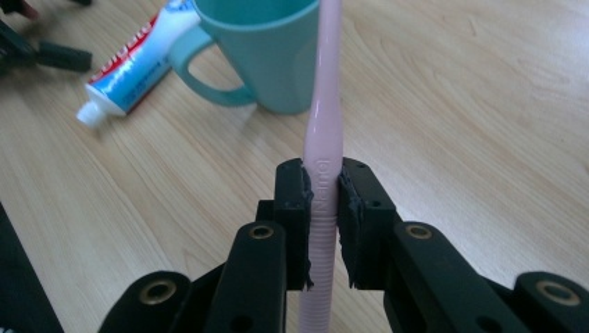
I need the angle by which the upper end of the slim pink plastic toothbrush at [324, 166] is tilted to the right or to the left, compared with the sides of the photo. 2° right
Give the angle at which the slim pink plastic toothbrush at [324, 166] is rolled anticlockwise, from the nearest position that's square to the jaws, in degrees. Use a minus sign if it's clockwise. 0
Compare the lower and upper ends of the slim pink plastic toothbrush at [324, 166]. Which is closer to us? upper
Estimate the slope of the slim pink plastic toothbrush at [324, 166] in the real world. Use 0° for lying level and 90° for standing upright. 34°
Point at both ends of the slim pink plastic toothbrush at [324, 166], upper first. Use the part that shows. [329, 0] and [320, 332]
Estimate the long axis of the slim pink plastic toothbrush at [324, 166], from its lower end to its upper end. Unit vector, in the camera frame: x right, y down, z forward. (0.00, -0.97, -0.24)
